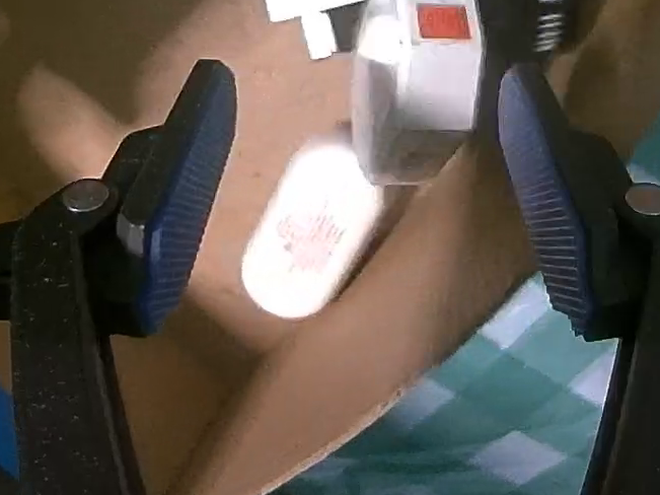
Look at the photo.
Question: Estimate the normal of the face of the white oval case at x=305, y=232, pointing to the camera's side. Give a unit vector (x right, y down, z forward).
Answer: [-0.23, 0.36, -0.91]

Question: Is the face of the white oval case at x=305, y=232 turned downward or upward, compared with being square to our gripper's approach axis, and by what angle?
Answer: 23 degrees upward

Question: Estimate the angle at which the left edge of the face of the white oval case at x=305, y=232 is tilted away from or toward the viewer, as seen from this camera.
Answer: 17 degrees away from the viewer

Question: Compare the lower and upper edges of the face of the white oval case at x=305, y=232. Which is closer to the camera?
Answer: The upper edge

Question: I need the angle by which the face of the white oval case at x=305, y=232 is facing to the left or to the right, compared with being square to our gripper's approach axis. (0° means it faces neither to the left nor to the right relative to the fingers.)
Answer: 11 degrees to the left

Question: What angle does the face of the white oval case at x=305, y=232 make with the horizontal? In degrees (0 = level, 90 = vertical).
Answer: 5 degrees

